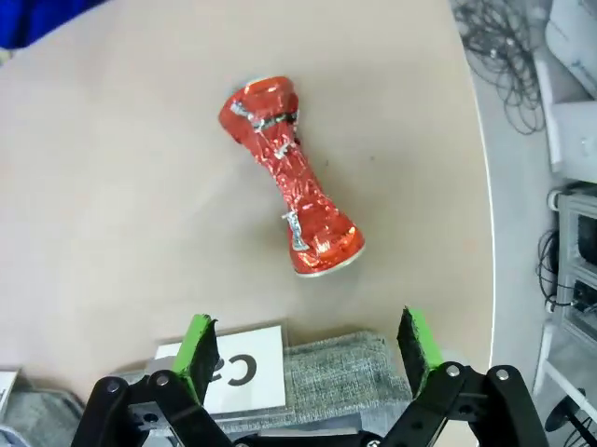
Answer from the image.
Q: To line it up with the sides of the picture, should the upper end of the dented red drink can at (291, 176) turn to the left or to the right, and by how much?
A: Turn it 25 degrees right.
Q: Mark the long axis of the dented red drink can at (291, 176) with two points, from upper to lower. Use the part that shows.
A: (247, 83) and (335, 270)
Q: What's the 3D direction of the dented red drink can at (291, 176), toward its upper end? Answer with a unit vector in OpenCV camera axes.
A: [-0.42, -0.88, -0.20]
